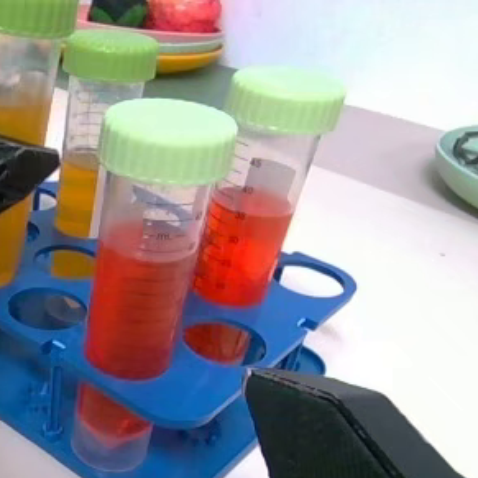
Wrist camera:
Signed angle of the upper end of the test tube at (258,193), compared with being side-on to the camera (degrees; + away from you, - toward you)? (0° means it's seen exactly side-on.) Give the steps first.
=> Ends: upper (294,68); lower (225,305)
Axis, lower to upper (right, down, forward): (0.21, -0.86, -0.47)
Result: -25
